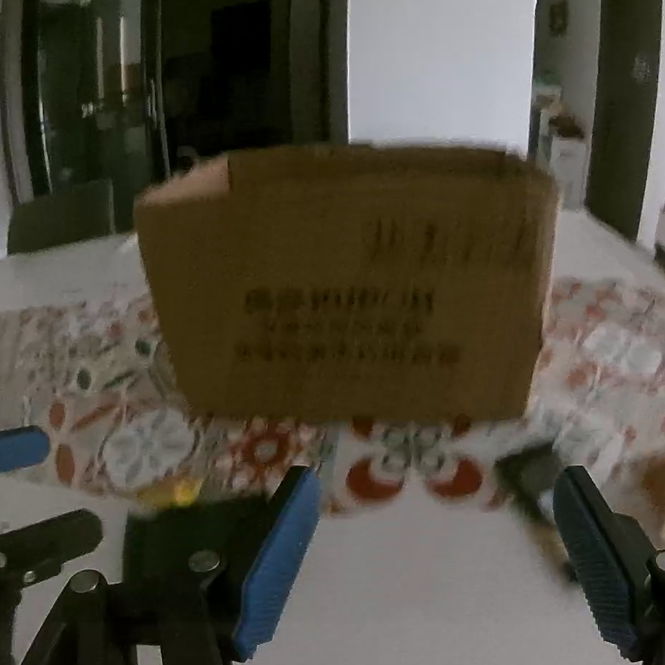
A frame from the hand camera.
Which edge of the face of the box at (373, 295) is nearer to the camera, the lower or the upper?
the upper edge
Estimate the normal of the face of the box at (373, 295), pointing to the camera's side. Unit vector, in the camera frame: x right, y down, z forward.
x=-0.19, y=0.52, z=-0.83
